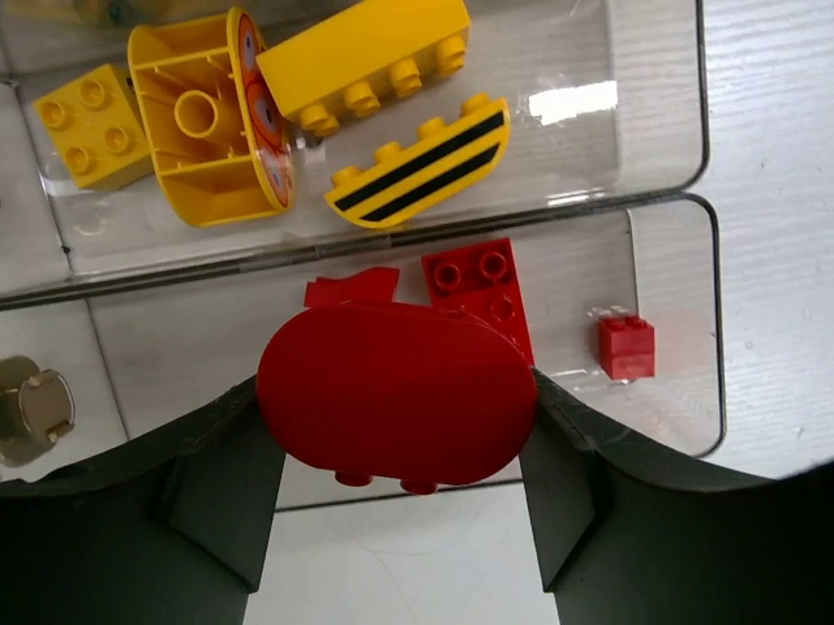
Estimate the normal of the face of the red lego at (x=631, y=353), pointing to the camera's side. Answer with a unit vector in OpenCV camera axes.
[-0.05, 0.18, -0.98]

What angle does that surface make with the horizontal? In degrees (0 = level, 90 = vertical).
2 degrees

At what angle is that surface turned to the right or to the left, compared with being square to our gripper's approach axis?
3 degrees left

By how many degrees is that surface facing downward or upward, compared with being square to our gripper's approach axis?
40 degrees up

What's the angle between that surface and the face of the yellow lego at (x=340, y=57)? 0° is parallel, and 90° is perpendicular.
3 degrees

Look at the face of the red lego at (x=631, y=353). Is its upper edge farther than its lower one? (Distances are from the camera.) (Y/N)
N

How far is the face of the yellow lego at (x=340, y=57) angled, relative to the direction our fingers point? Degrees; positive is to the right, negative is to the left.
-4

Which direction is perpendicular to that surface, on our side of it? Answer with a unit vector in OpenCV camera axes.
[-0.06, 0.23, -0.97]

